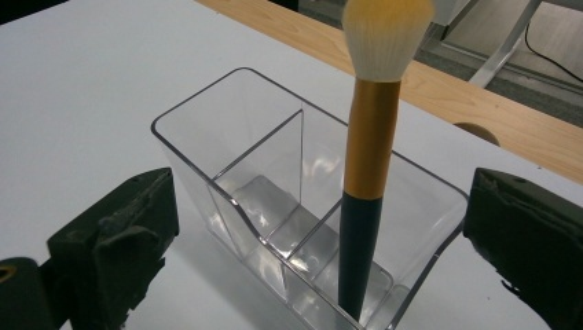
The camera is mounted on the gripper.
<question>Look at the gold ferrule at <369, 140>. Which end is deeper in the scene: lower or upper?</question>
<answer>Lower</answer>
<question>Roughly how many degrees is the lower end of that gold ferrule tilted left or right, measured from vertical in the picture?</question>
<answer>Left by 7 degrees</answer>
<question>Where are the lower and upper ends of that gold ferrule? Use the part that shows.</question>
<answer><363, 198> and <376, 79></answer>
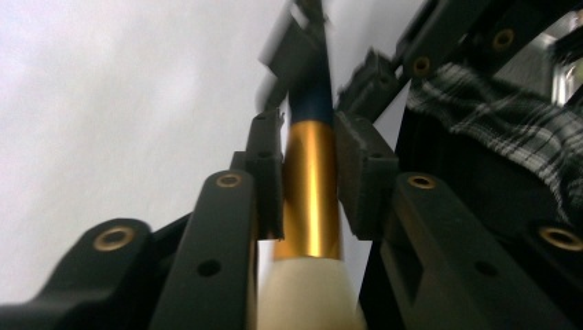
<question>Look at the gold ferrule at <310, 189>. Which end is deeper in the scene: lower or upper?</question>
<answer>Upper</answer>
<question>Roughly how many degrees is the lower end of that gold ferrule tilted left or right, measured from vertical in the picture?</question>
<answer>Right by 2 degrees</answer>
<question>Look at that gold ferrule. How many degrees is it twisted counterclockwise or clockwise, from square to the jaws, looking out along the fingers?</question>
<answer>Counterclockwise by 2 degrees</answer>
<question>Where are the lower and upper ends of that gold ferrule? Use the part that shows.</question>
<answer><313, 259> and <307, 121></answer>
